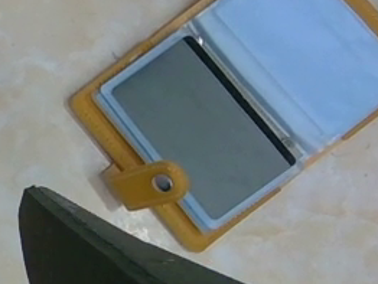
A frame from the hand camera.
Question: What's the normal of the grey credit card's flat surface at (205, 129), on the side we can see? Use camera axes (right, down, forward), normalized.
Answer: (0.40, -0.11, -0.91)

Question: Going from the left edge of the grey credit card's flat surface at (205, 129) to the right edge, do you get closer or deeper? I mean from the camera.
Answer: Deeper.

